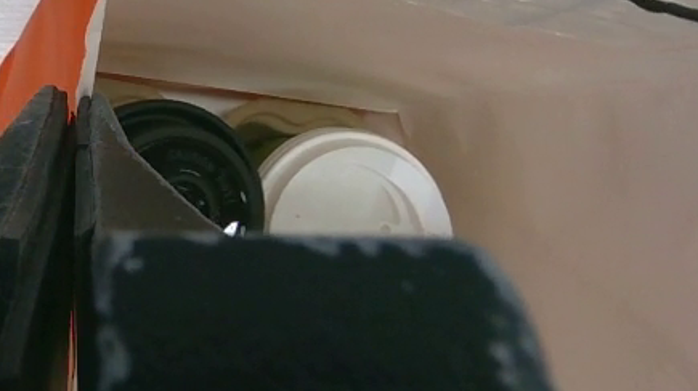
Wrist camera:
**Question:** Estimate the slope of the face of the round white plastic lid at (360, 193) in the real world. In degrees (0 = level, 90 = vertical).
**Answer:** 4 degrees

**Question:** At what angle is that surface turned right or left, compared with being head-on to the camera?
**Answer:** 30 degrees right

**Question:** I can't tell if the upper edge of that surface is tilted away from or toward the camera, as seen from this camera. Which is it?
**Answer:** toward the camera

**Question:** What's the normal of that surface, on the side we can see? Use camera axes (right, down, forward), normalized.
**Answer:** x=0.48, y=0.15, z=-0.87

